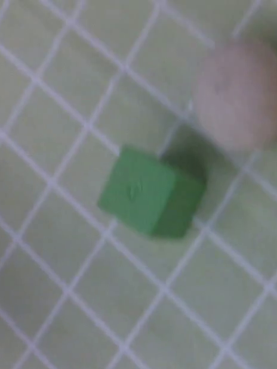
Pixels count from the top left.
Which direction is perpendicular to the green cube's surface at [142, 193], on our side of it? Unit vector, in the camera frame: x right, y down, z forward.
x=-0.51, y=-0.12, z=-0.85
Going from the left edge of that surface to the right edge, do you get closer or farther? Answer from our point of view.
Closer
